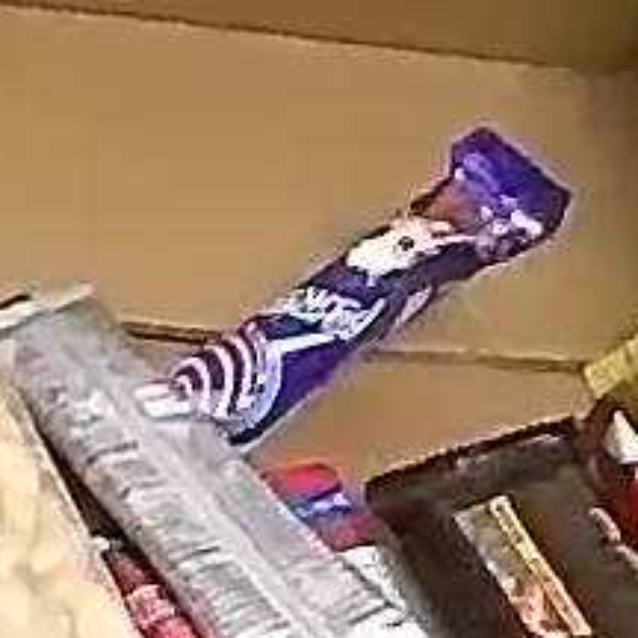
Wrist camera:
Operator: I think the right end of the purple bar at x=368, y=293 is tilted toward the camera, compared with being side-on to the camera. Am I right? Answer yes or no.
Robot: no
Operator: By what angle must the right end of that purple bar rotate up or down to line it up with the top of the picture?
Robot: turn it down by 36 deg
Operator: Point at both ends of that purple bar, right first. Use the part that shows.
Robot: x=548, y=160 and x=185, y=424
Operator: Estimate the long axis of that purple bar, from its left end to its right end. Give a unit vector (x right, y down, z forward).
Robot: (0.79, -0.57, 0.22)
